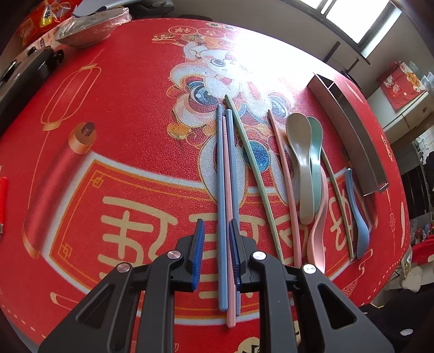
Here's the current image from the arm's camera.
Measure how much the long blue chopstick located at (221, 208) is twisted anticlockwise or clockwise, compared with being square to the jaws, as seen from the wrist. 1° anticlockwise.
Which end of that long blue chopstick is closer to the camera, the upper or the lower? Lower.
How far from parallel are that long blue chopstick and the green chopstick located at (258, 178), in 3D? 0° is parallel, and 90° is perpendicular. 14°.
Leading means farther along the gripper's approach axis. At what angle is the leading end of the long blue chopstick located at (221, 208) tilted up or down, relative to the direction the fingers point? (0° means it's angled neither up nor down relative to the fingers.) 53° up.
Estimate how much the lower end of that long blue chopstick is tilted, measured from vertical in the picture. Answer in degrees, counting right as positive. 1
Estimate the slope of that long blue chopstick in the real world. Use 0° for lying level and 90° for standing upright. 1°.
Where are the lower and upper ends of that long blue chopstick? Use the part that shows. (222, 311) and (218, 104)
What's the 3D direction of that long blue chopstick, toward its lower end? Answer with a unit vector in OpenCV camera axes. [0.01, 0.92, -0.39]
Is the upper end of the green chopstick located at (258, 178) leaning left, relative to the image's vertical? Yep.
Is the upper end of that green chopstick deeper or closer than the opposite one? Deeper.
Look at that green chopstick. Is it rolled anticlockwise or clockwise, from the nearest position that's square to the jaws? Anticlockwise.
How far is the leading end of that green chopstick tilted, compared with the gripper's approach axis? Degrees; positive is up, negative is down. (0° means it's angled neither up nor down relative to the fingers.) 57
